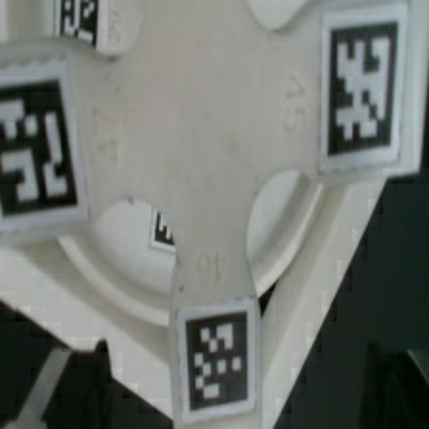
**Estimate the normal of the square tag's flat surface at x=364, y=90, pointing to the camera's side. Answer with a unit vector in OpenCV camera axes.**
(0.11, 0.35, -0.93)

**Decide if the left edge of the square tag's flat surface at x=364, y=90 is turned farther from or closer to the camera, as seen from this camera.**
closer to the camera

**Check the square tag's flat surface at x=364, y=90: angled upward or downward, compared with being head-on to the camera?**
downward

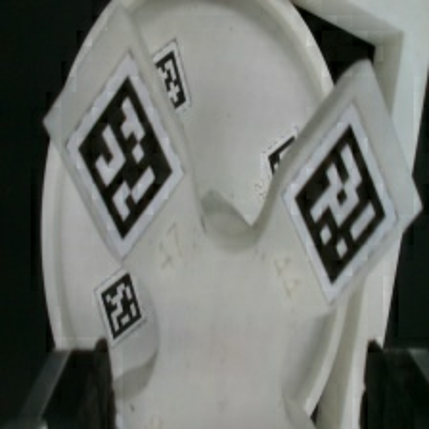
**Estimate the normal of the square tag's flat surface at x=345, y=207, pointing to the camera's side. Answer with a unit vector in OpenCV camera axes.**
(0.00, 0.22, -0.98)

